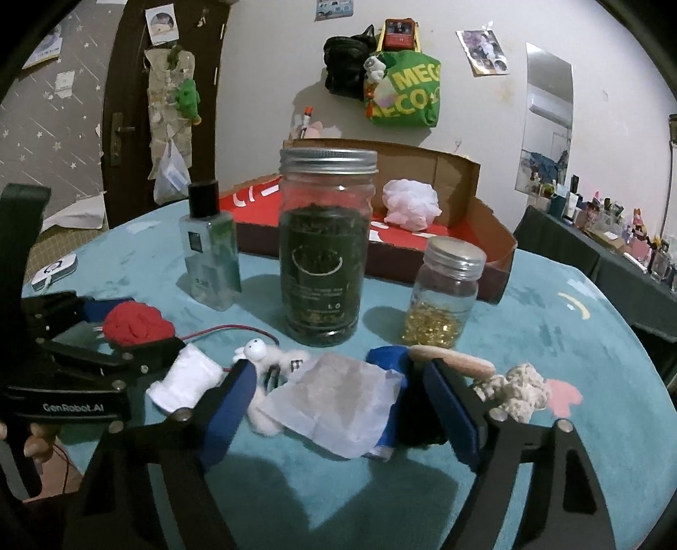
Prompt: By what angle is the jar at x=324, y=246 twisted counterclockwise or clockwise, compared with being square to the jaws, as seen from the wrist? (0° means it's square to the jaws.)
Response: Clockwise by 3°.

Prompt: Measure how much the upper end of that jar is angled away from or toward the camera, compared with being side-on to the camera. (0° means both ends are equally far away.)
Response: Toward the camera by 24°.

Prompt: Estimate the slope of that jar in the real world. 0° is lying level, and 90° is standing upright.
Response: 88°.

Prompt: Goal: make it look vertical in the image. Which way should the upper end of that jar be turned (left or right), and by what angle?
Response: Turn it left by 2°.

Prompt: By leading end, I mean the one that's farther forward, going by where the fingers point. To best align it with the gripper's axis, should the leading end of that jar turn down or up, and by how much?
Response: Turn it up by 74°.

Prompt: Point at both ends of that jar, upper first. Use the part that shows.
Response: x=329, y=147 and x=321, y=346

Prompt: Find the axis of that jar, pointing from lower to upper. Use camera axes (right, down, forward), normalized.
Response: (0.06, -0.89, -0.44)

